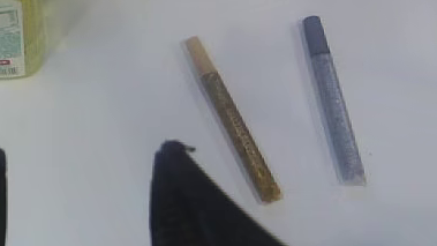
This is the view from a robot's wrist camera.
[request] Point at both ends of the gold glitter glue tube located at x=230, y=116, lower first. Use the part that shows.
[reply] x=273, y=201 and x=190, y=38
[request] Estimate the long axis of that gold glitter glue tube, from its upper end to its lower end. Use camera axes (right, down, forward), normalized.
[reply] x=0.41, y=0.89, z=-0.20
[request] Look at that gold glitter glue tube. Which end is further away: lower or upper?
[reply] upper
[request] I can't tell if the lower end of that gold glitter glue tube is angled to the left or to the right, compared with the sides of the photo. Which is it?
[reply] right
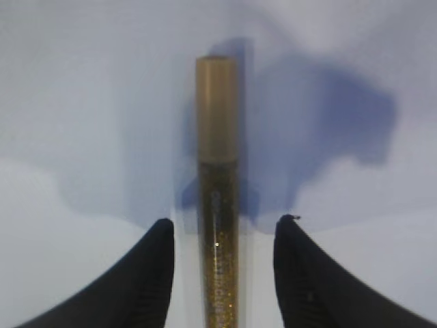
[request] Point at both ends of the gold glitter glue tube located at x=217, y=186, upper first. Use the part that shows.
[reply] x=214, y=56 and x=219, y=327
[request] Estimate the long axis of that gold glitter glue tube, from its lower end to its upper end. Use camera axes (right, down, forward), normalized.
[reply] x=-0.01, y=-0.93, z=-0.38
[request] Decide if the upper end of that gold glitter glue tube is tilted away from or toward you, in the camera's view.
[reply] toward
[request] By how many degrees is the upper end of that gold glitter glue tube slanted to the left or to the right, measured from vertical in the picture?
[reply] 1° left
